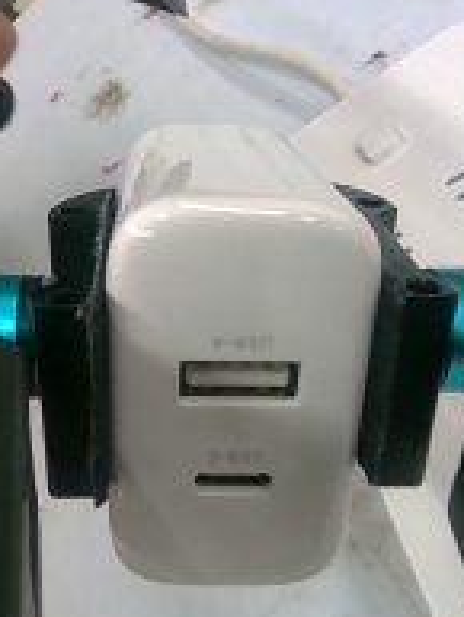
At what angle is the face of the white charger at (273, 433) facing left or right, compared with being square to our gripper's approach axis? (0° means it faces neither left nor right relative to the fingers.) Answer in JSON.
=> {"direction": "left", "degrees": 2}
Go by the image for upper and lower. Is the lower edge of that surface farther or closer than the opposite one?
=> farther
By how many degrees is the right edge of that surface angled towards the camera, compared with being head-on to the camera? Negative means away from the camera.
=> -8
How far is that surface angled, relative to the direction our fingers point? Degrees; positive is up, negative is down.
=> -2
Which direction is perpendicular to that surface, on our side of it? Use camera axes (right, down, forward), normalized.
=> x=0.07, y=0.38, z=-0.92
